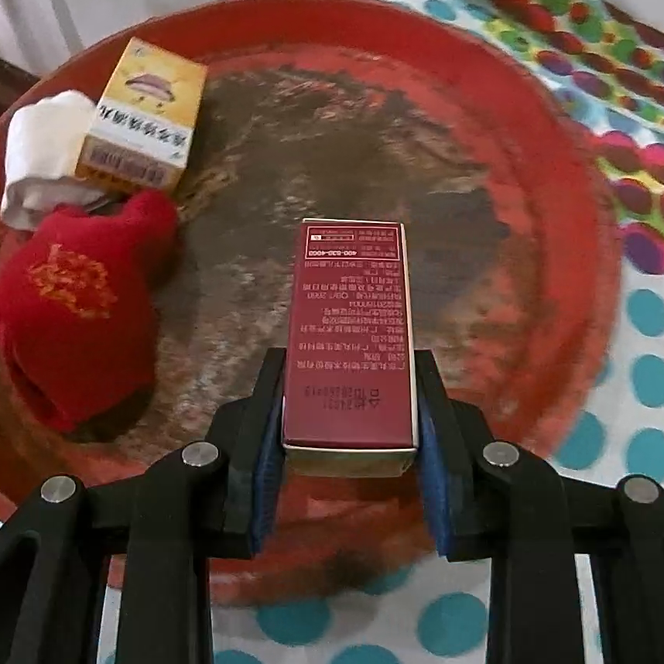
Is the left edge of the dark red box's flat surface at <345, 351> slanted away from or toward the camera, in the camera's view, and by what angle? 1 degree away from the camera
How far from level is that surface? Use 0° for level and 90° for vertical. 3 degrees
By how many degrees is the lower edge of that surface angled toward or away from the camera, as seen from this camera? 26 degrees toward the camera
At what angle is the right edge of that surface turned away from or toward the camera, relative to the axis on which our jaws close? 0 degrees
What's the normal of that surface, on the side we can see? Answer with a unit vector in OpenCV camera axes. x=-0.03, y=-0.47, z=-0.88
